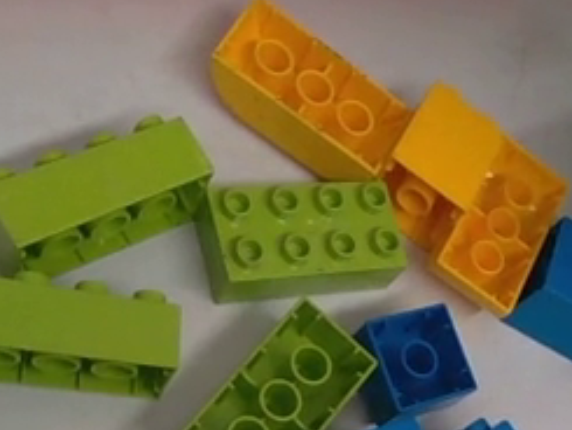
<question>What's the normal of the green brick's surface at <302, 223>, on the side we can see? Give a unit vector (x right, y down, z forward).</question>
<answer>(0.29, -0.49, -0.82)</answer>
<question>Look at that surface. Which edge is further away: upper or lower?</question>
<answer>the upper edge</answer>
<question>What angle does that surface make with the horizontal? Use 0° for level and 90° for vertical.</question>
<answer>2°</answer>
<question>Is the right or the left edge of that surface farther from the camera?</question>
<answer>the right edge</answer>
